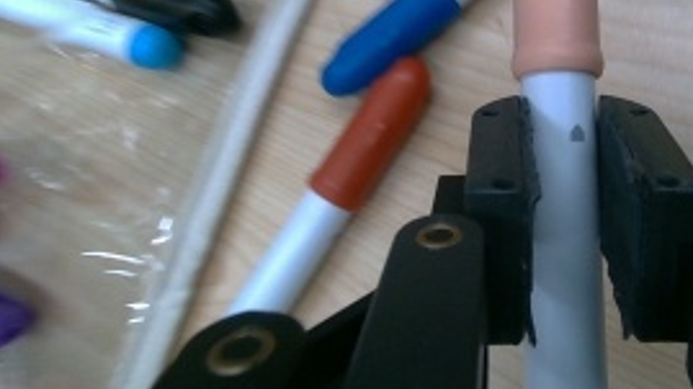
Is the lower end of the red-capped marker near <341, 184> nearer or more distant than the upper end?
More distant.
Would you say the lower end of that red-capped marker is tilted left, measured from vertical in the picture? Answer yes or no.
Yes.
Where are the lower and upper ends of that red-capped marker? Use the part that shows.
<249, 323> and <422, 63>
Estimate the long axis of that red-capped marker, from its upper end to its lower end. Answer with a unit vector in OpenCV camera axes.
[-0.53, 0.83, 0.17]
